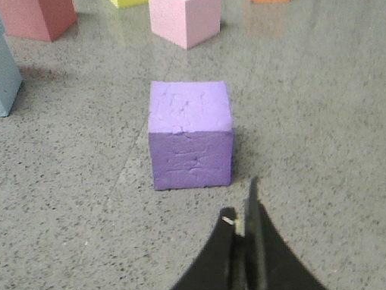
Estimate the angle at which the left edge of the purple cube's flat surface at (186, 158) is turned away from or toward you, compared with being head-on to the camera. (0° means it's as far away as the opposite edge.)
Toward by 3°
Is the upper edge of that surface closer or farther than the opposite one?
Closer
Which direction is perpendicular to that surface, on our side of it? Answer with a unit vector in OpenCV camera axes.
x=0.05, y=0.68, z=-0.74
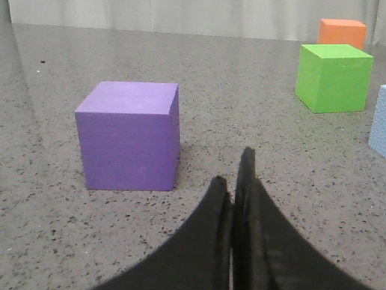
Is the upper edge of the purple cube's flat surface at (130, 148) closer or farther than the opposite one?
Closer
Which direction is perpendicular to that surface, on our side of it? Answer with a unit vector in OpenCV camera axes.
x=-0.05, y=0.46, z=-0.89
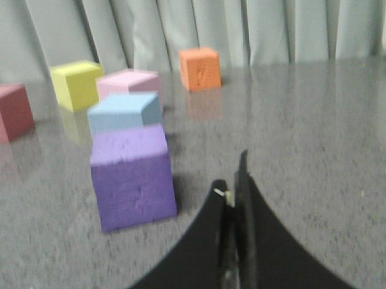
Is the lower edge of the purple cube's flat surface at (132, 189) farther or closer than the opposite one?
Farther
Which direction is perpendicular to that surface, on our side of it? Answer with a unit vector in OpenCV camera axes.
x=0.20, y=0.36, z=-0.91
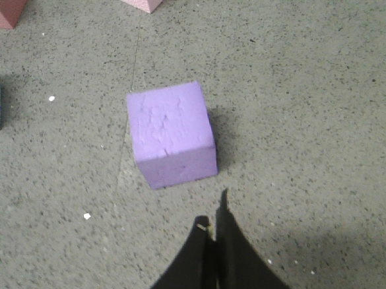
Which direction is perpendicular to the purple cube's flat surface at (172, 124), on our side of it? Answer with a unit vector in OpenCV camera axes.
x=-0.08, y=-0.45, z=-0.89
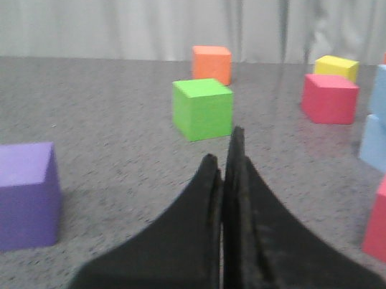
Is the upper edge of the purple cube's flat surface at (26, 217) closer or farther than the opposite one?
Closer
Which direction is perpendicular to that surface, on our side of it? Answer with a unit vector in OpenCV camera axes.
x=0.25, y=0.48, z=-0.84
